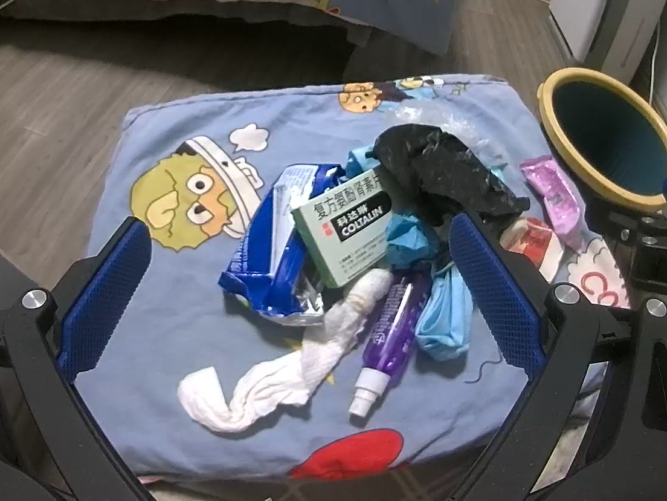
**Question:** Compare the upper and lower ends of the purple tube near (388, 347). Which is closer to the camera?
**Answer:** The lower end.

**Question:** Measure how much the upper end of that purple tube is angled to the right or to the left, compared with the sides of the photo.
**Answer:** To the right by 22 degrees.

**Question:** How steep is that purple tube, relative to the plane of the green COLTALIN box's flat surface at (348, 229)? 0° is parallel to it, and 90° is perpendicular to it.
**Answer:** 3 degrees.

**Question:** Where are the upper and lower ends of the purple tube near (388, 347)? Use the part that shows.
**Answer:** (417, 271) and (355, 420)

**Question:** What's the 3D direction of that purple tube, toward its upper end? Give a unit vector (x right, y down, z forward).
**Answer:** [0.38, -0.85, 0.35]

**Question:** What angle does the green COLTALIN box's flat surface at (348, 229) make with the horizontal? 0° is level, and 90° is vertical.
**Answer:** 35 degrees.

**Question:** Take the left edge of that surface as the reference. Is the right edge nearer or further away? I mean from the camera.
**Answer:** Further away.

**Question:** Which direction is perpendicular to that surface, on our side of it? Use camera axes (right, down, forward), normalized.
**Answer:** [0.51, -0.07, -0.86]

